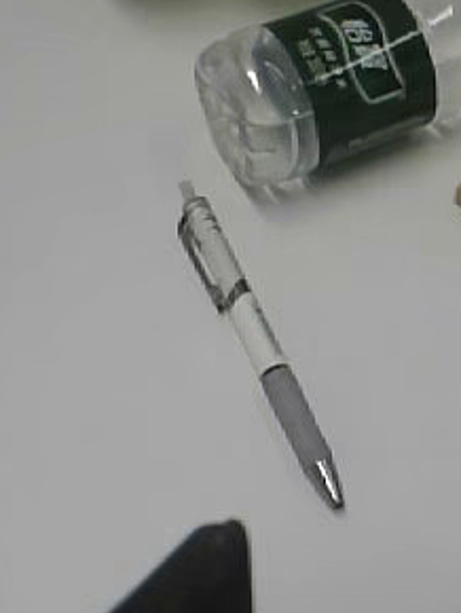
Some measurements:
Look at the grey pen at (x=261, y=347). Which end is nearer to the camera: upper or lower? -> Lower.
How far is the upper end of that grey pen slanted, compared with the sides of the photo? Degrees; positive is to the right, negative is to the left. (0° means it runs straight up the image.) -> -27
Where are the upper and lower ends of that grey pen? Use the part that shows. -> (x=177, y=185) and (x=342, y=507)
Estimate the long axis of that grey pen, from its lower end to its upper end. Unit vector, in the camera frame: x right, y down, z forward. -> x=-0.37, y=-0.76, z=0.53
